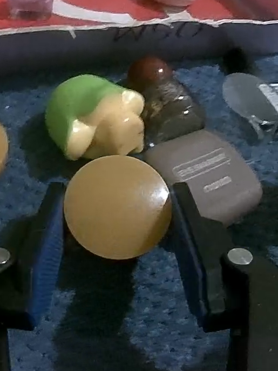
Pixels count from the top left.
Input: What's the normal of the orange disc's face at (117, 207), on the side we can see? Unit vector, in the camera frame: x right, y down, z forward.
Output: (0.19, -0.35, -0.92)
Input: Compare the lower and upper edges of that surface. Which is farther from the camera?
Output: Upper
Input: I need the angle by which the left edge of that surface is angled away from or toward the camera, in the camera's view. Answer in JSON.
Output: {"direction": "toward", "degrees": 8}
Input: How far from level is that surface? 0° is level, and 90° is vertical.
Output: 11°
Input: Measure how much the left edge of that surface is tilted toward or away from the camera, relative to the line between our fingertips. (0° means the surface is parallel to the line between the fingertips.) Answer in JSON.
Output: {"direction": "toward", "degrees": 7}
